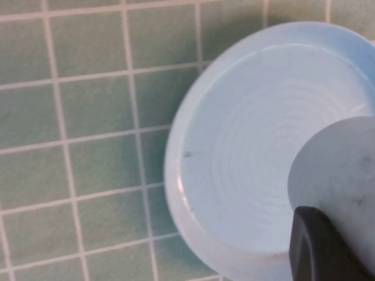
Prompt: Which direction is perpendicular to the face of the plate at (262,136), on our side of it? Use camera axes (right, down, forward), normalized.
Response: [0.15, 0.12, -0.98]

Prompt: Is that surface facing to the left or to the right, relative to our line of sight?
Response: Right.

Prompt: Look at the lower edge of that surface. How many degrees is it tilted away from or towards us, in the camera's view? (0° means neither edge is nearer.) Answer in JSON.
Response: {"direction": "away", "degrees": 7}

